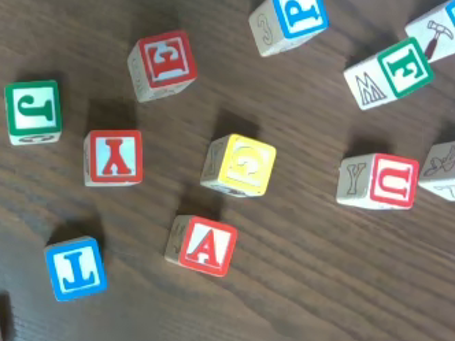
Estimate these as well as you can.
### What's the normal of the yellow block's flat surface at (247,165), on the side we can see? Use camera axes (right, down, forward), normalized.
[0.39, -0.07, -0.92]

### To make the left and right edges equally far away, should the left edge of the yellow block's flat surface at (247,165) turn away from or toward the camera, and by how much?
Turn it away from the camera by 25 degrees.

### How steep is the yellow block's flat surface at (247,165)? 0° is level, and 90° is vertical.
2 degrees.

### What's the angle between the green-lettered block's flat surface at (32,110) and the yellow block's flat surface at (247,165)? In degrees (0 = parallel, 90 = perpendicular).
2 degrees.

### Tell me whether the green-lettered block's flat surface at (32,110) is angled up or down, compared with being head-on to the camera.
Up.

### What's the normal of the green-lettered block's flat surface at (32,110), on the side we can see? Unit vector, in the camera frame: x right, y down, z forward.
[0.40, -0.09, -0.91]

